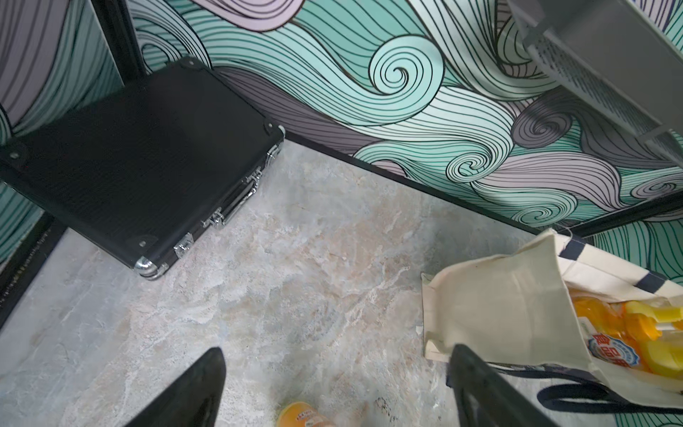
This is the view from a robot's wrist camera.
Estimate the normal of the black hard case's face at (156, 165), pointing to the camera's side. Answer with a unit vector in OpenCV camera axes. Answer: [0.42, -0.41, -0.81]
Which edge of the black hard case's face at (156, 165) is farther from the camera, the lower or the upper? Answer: Upper.
